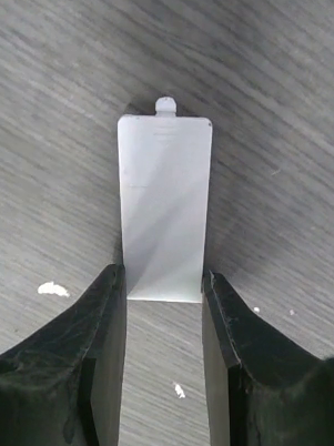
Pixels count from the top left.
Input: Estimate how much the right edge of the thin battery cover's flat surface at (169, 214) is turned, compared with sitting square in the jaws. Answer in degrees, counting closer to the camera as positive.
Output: 1
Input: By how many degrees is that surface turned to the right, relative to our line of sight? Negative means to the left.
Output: -2
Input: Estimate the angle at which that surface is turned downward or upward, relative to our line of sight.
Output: 33 degrees downward.
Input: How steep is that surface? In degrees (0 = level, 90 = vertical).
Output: 2 degrees.
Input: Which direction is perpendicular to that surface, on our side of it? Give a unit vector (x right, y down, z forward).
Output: (-0.03, 0.56, -0.83)
